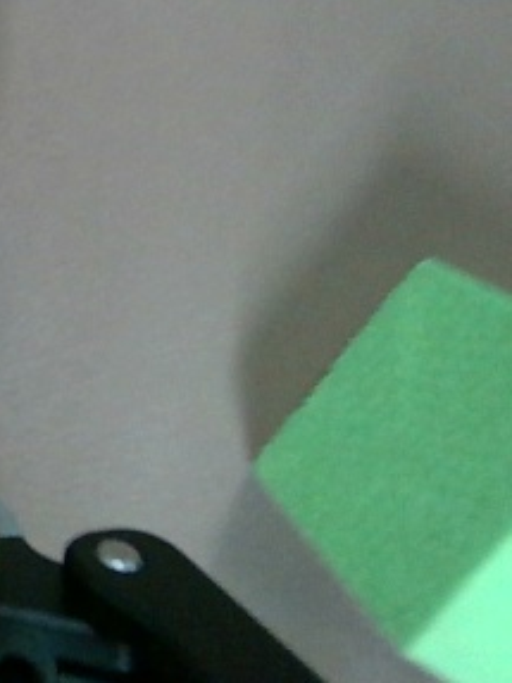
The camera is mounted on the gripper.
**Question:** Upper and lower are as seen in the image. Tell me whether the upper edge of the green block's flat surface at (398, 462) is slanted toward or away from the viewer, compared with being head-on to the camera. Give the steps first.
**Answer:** Normal (right, down, forward): (-0.72, -0.49, -0.50)
Result: Away

